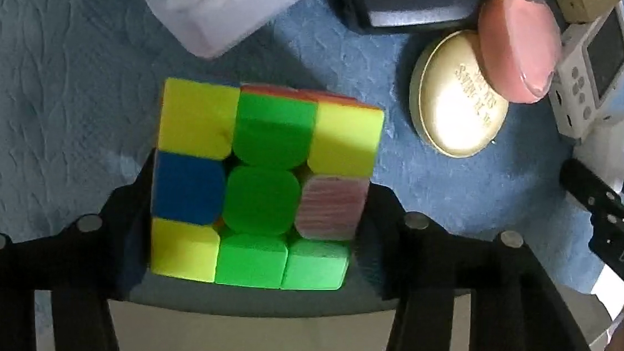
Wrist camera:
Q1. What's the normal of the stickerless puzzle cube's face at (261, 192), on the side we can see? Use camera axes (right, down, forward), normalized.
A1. x=0.18, y=0.32, z=-0.93

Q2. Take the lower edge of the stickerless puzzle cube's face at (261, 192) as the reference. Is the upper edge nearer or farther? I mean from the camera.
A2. nearer

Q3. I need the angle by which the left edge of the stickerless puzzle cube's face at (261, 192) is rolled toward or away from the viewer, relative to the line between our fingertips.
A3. 1° away

